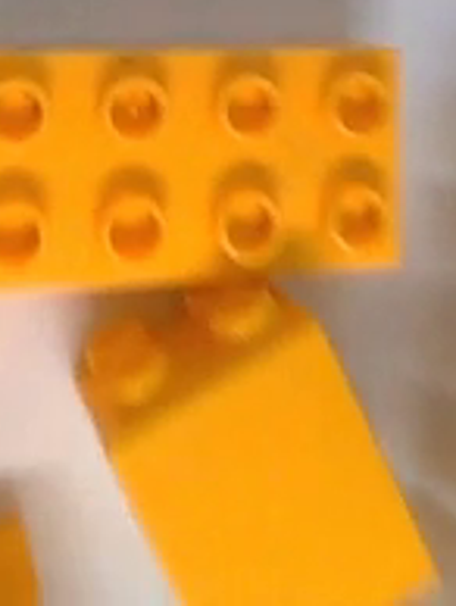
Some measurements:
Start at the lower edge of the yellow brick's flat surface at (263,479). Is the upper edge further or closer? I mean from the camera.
closer
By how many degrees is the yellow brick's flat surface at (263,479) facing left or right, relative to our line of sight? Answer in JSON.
{"direction": "right", "degrees": 17}
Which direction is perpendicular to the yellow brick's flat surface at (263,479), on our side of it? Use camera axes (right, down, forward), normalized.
x=0.25, y=0.21, z=-0.95
